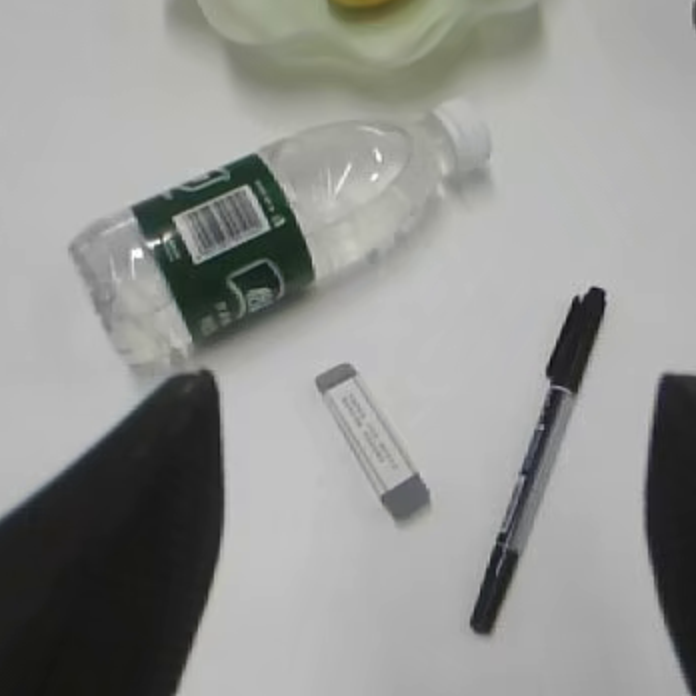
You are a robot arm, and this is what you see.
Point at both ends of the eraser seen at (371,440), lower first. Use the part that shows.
(415,513) and (328,369)
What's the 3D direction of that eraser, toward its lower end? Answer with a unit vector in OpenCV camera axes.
x=0.48, y=0.76, z=-0.44
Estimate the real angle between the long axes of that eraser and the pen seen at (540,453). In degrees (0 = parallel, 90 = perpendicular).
53 degrees
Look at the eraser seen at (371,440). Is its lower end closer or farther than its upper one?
closer
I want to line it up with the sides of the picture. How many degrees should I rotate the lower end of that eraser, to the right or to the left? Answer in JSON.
{"turn": "left", "degrees": 31}
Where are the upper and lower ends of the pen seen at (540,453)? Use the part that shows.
(595,287) and (480,633)
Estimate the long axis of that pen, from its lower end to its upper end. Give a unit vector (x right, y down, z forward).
x=0.40, y=-0.83, z=0.39
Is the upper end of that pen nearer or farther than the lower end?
farther
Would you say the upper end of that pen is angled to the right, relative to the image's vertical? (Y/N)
Y
